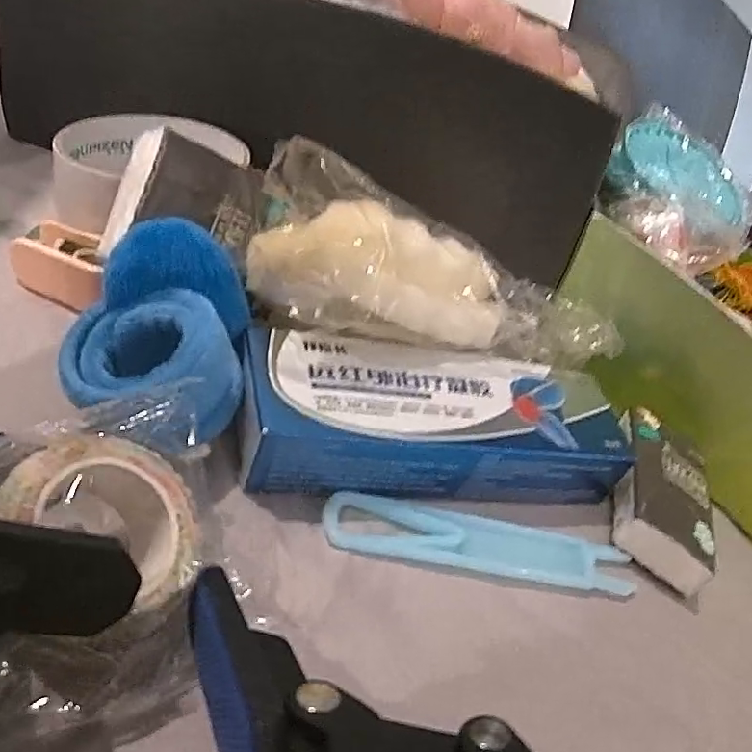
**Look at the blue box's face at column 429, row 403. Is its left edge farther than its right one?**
no

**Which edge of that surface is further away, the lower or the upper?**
upper

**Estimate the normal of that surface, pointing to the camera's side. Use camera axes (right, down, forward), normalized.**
[0.36, -0.65, -0.67]

